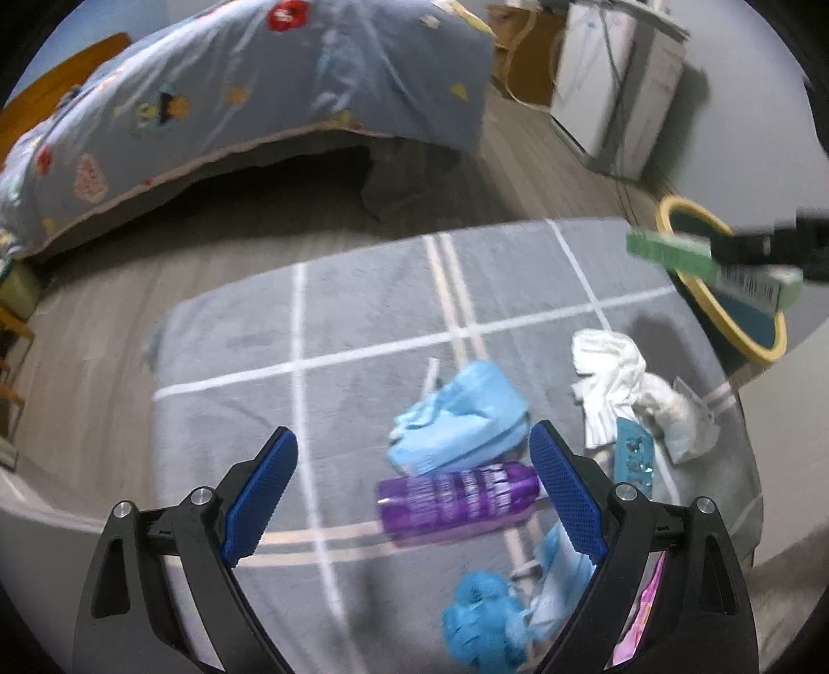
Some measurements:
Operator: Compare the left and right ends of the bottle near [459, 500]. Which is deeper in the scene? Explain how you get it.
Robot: Ends: right [539, 483]; left [378, 510]
Axis, left to right (right, down, forward): x=0.99, y=-0.10, z=0.08
Result: Right
